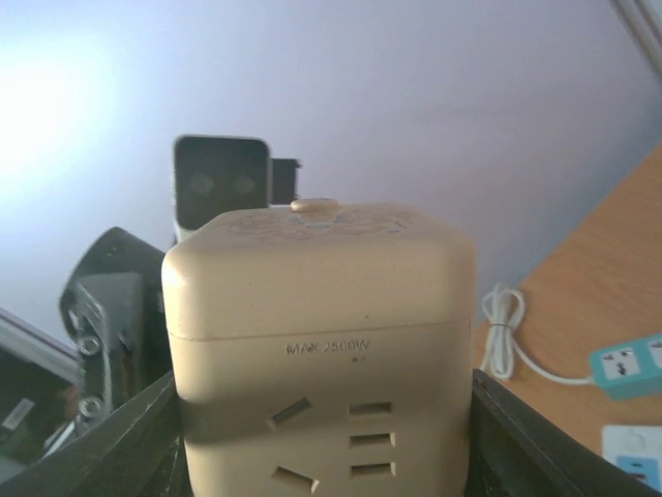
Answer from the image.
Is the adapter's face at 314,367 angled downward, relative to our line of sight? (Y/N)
Y

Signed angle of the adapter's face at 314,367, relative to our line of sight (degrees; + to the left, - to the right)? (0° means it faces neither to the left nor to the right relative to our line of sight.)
-2

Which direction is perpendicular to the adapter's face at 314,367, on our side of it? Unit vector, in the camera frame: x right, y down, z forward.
(0.07, 0.25, -0.97)

